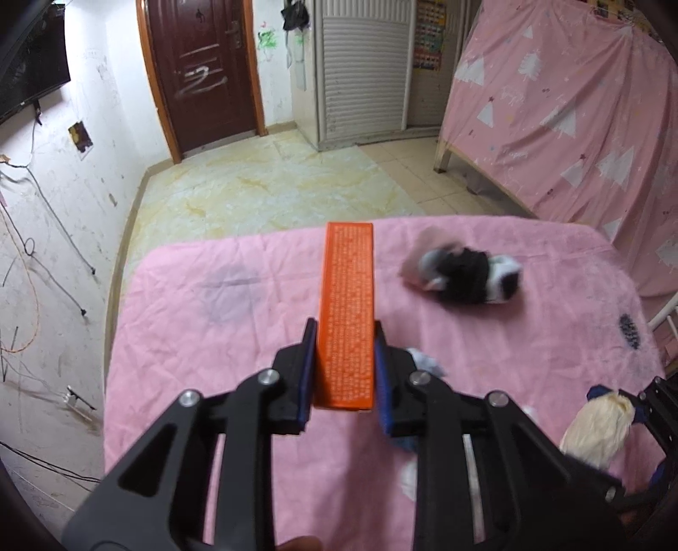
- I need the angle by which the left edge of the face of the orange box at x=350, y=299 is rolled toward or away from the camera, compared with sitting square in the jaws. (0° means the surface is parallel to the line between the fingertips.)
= 1 degree away
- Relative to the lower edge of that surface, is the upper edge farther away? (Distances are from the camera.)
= yes
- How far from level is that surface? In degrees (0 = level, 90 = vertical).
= 6 degrees
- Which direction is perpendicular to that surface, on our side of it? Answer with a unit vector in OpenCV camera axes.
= (-0.02, -0.49, -0.87)
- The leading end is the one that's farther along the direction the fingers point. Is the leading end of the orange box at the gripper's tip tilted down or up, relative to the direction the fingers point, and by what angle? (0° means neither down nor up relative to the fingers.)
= 44 degrees up
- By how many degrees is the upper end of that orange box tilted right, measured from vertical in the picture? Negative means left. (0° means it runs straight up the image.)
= 1
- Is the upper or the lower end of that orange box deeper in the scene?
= upper
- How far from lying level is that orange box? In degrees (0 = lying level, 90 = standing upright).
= 7 degrees
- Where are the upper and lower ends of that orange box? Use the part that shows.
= x=349, y=221 and x=344, y=411
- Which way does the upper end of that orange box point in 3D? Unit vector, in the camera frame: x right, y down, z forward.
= (0.03, -0.87, 0.49)
